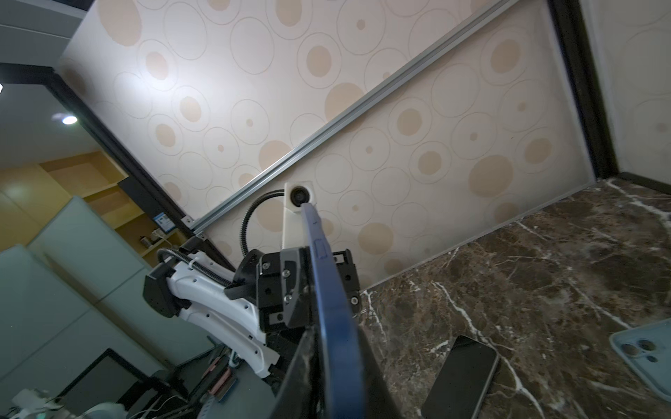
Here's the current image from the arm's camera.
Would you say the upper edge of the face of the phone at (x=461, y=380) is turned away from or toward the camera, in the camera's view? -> away
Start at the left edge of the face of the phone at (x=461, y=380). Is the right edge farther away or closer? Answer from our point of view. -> closer
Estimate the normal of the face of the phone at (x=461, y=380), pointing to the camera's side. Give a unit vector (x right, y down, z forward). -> x=-0.57, y=-0.76, z=-0.31
